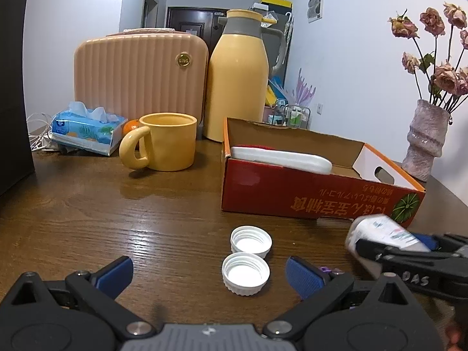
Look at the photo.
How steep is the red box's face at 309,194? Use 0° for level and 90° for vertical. 86 degrees.
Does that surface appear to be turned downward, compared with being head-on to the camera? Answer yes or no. Yes.
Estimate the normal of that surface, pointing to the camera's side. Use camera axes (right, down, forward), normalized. (0.03, 0.50, -0.87)
